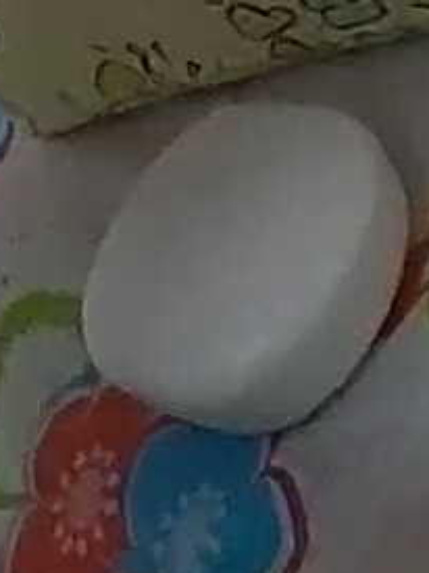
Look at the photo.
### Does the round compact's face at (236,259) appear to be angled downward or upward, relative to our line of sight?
Up.

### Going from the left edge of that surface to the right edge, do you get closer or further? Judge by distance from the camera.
Closer.

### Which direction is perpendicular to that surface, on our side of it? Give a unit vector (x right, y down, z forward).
x=-0.60, y=-0.49, z=-0.63

